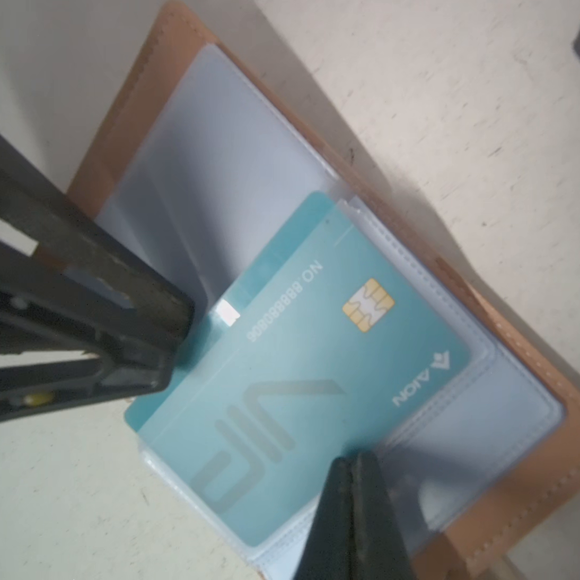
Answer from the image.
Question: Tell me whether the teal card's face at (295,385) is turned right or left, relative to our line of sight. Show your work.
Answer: Normal (right, down, forward): (-0.31, 0.15, -0.94)
Result: left

